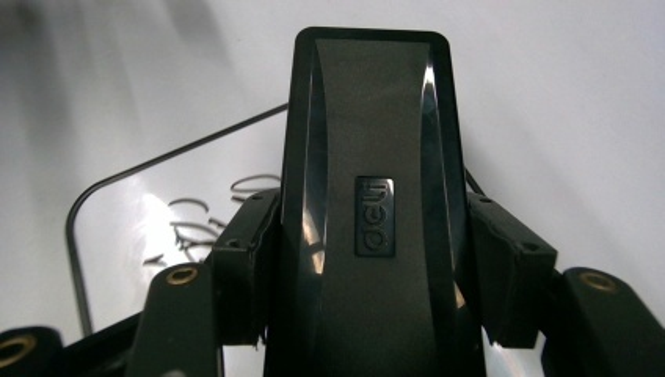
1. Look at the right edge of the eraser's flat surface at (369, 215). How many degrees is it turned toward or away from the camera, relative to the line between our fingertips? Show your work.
Normal (right, down, forward): (0.01, -0.25, -0.97)
Line between the fingertips: (1.00, 0.01, 0.01)
Result: 0°.
